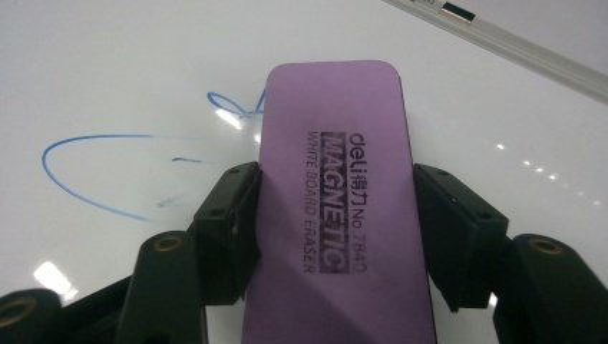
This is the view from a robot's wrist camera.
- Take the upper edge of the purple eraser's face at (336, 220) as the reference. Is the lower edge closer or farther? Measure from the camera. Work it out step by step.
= Normal (right, down, forward): (-0.08, -0.37, -0.93)
Result: closer
